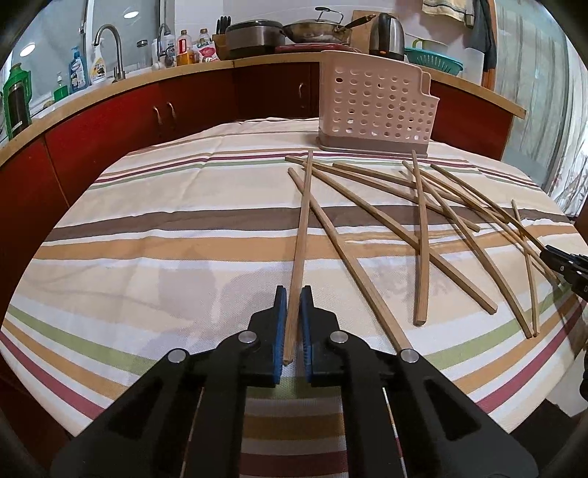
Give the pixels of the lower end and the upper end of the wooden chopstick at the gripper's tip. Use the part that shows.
(286, 365) and (308, 169)

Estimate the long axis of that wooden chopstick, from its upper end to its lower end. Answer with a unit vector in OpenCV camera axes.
[-0.10, 0.68, -0.73]

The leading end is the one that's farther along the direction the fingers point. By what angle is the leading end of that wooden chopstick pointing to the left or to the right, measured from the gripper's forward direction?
7° to the right

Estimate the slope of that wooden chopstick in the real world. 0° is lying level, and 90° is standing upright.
1°

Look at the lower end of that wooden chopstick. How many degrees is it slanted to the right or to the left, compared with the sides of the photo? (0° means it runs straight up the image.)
6° to the left

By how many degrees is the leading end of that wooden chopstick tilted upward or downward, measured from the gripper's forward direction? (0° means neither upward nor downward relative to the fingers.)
27° upward

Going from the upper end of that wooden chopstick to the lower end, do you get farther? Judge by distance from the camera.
no

